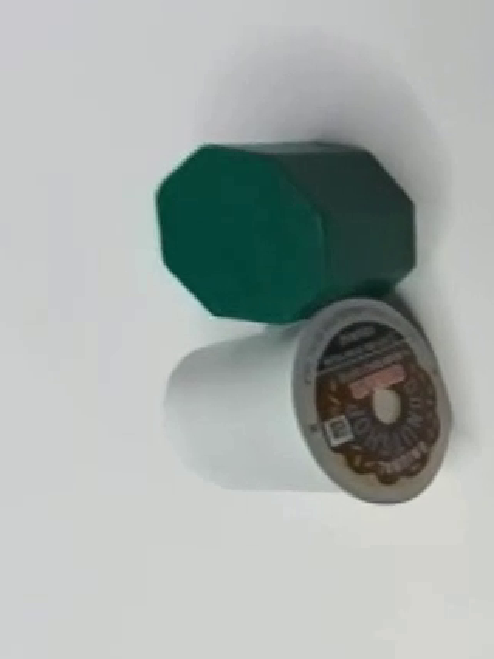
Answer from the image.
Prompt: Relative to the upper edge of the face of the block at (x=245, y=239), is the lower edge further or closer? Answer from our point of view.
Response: Further.

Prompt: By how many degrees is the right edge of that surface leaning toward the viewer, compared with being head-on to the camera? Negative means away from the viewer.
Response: 31

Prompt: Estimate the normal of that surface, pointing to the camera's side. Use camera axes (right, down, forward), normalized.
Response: [-0.51, 0.20, -0.83]

